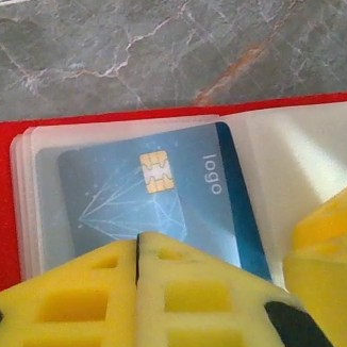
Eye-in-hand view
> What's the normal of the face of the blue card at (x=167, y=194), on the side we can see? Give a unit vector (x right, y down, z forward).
[0.39, -0.11, -0.91]
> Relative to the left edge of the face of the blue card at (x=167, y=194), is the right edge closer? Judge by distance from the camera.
Nope
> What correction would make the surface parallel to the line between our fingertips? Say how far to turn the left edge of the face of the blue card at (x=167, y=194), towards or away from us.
Turn it 20° away from us
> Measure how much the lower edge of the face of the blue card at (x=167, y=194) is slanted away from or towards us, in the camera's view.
4° towards us
